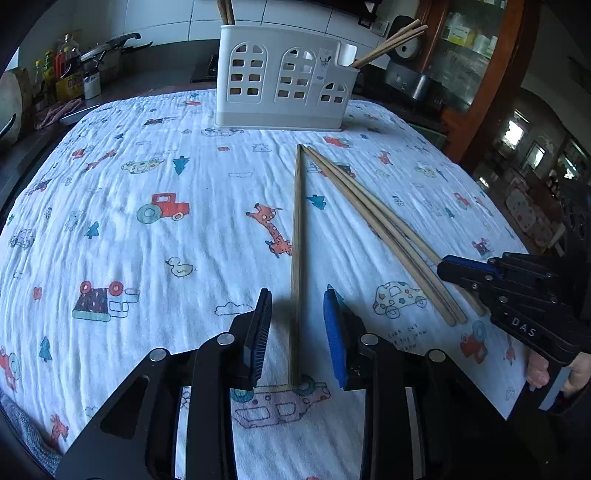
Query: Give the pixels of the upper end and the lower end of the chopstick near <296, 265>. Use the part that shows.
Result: <299, 144> and <293, 385>
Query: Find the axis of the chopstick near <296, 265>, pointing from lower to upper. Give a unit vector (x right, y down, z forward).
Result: [0.02, -0.79, 0.62]
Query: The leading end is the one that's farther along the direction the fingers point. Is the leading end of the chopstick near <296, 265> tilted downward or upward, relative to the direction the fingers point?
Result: up
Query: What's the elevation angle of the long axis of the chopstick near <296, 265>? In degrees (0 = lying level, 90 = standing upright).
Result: 2 degrees
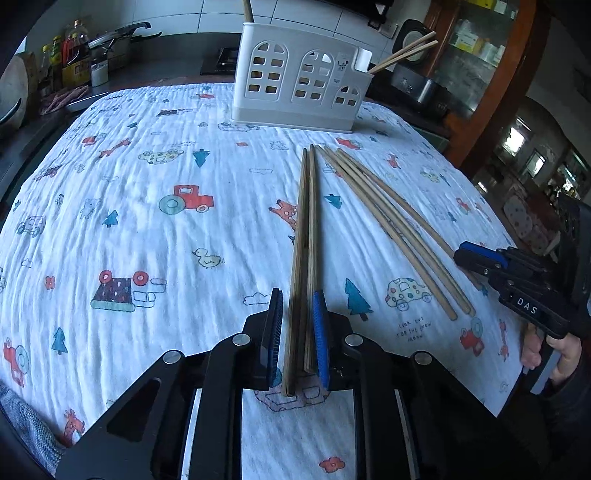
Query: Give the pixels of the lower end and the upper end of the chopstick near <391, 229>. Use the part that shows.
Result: <453, 321> and <317, 145>
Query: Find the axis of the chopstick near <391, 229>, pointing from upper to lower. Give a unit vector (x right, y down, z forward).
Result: [0.45, 0.77, -0.46]
